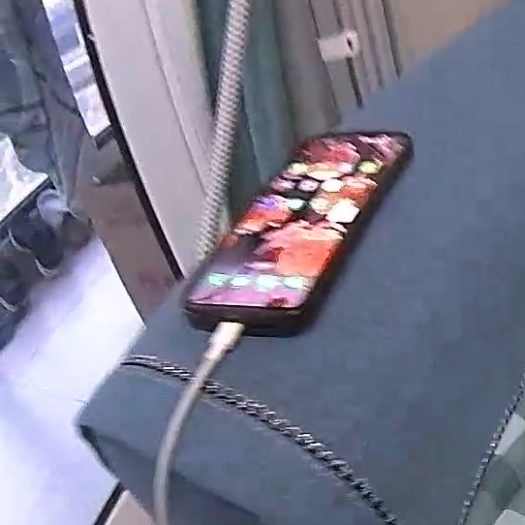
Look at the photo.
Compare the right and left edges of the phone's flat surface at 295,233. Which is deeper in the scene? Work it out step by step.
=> Normal (right, down, forward): (-0.30, -0.78, -0.55)
Result: Left
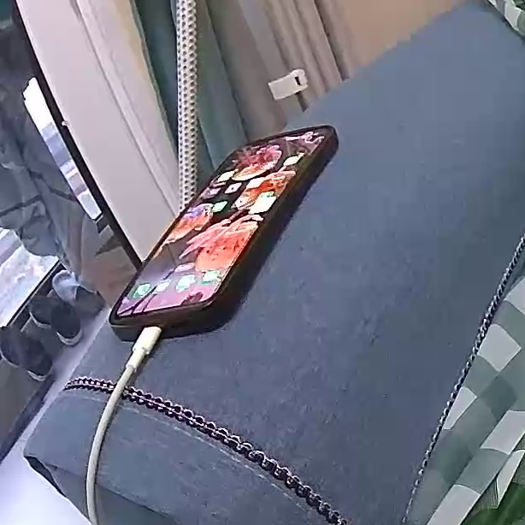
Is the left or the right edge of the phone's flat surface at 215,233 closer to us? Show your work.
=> Normal (right, down, forward): (-0.40, -0.78, -0.49)
Result: Right
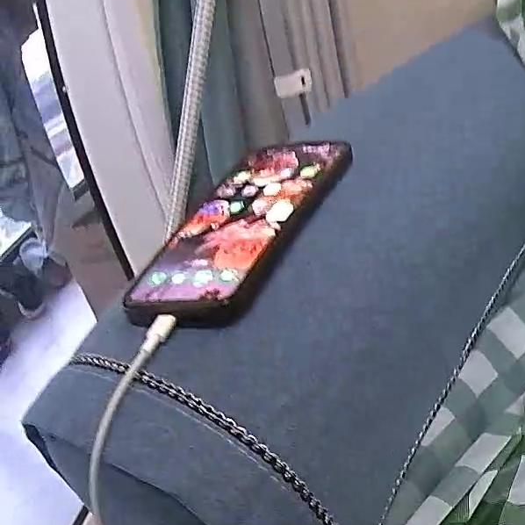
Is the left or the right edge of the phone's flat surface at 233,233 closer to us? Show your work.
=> Normal (right, down, forward): (-0.26, -0.81, -0.52)
Result: Right
